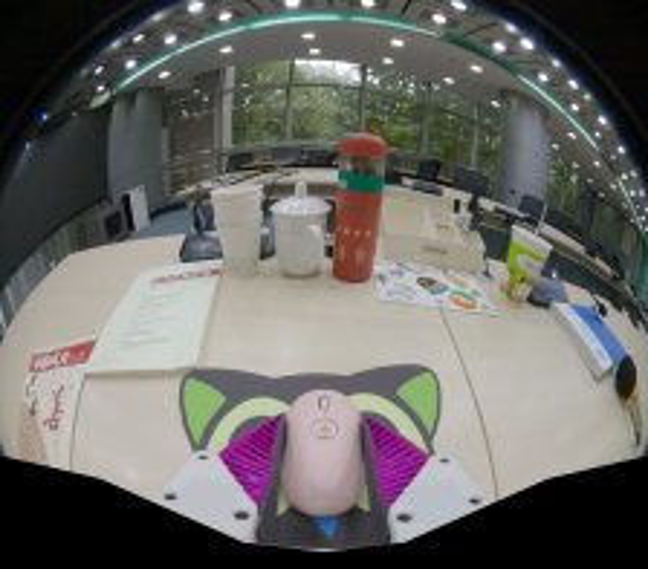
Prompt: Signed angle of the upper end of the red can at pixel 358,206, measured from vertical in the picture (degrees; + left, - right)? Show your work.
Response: Ends: upper 364,133; lower 350,281
Result: -5

